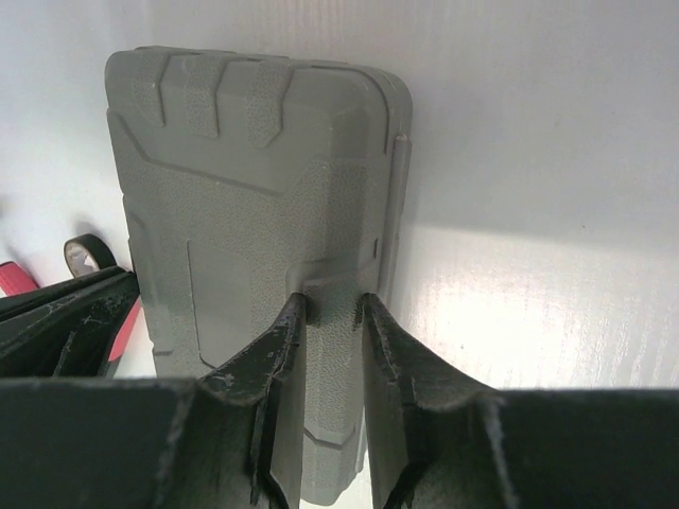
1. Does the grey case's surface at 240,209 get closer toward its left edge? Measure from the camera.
No
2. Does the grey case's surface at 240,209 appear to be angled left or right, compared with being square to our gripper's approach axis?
Left
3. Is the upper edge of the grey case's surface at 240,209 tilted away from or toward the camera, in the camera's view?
Toward
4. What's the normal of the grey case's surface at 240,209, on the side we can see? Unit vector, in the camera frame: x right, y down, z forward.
x=-0.48, y=0.38, z=-0.79
